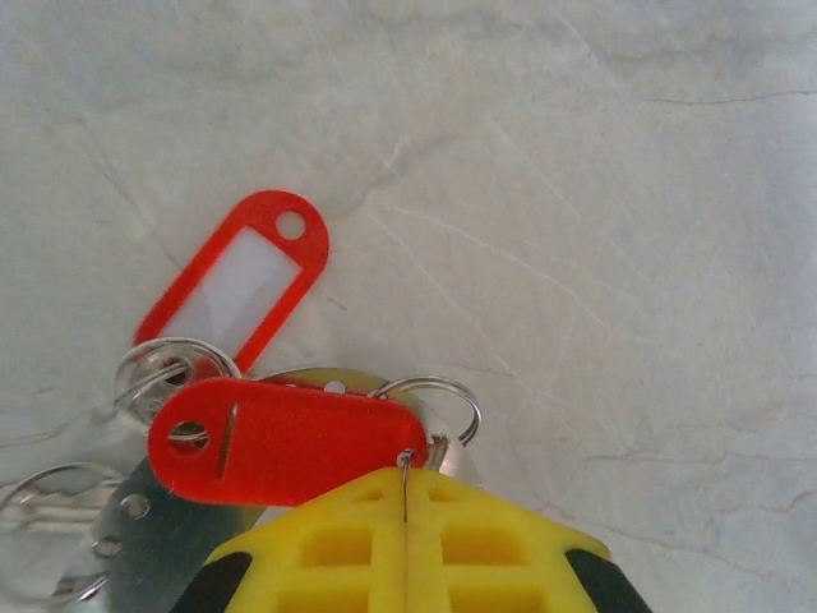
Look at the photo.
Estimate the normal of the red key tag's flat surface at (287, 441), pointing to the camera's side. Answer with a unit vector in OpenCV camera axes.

[0.21, -0.03, -0.98]

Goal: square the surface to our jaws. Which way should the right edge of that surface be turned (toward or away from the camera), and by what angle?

turn it 11 degrees toward the camera

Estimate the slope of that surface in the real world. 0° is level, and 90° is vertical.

8 degrees

